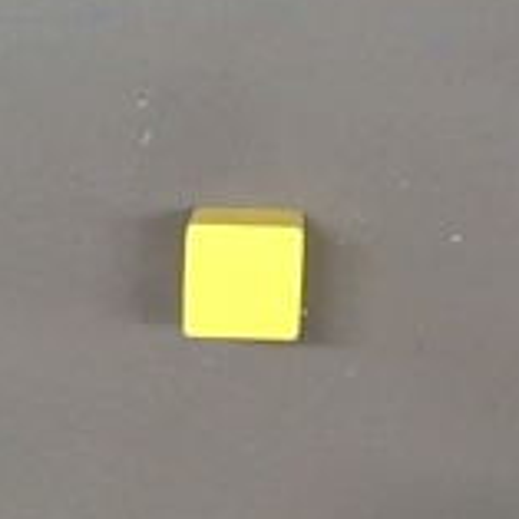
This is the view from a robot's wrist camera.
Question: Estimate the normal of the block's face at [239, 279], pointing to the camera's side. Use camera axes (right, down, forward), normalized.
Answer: [-0.02, 0.17, -0.99]

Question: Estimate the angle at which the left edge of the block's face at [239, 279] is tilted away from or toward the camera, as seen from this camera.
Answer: 2° away from the camera.

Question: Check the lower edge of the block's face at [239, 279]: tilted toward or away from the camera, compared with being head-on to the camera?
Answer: Away from the camera.

